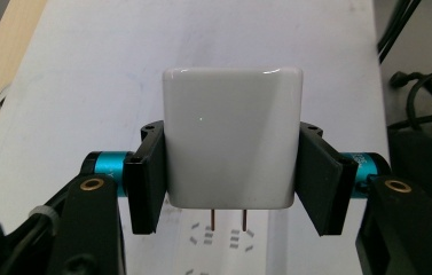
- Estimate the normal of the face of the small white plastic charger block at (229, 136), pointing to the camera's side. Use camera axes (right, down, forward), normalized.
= x=0.01, y=0.20, z=-0.98
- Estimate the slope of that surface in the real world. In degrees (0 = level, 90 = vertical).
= 34 degrees
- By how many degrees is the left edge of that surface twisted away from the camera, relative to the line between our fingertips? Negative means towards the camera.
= 1
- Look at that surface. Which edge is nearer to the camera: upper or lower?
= The upper edge
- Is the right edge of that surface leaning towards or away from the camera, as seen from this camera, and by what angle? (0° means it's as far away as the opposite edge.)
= Away from the camera by 4 degrees
